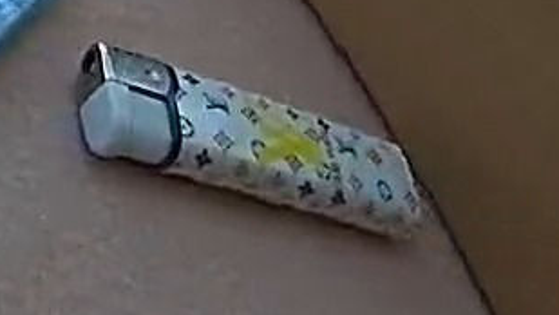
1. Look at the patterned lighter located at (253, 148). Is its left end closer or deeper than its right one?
closer
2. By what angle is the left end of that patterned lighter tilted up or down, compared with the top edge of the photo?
up by 19 degrees
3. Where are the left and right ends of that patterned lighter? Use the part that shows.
(72, 90) and (430, 211)
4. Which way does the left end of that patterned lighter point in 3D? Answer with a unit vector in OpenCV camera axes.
[-0.76, -0.24, -0.61]
